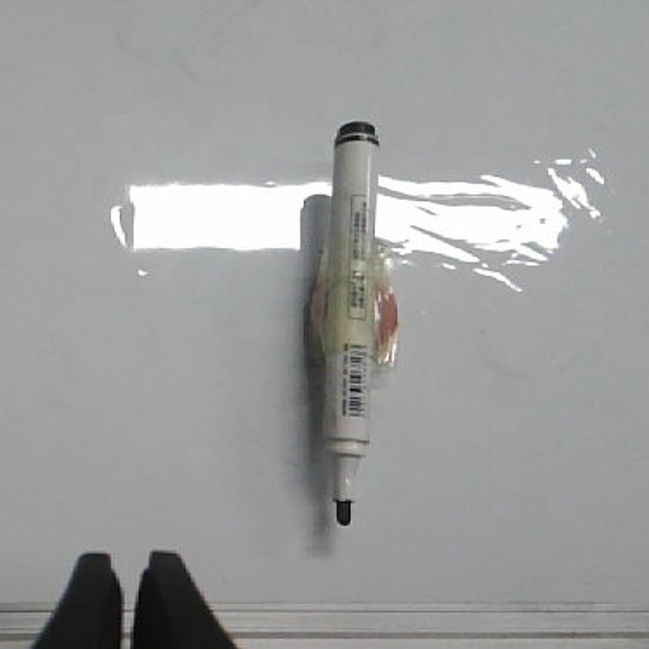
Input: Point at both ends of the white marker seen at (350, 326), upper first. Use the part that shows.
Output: (358, 122) and (344, 524)
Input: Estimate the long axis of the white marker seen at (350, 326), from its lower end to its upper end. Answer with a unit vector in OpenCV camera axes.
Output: [0.03, -0.96, 0.29]
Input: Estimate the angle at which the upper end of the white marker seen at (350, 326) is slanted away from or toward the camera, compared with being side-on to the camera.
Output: away by 18°
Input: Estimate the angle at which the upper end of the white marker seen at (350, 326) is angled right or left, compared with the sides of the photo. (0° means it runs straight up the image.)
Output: right by 2°
